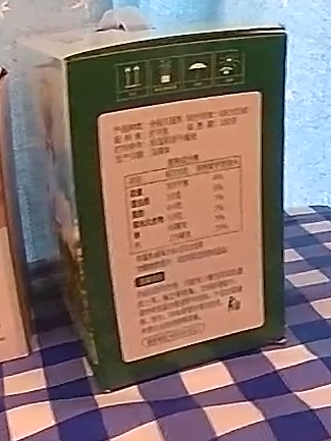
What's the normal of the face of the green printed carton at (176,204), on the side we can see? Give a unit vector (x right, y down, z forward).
[0.28, 0.28, -0.92]
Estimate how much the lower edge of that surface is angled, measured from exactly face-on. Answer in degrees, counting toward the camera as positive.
-16
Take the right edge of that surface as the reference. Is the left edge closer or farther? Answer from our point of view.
Closer
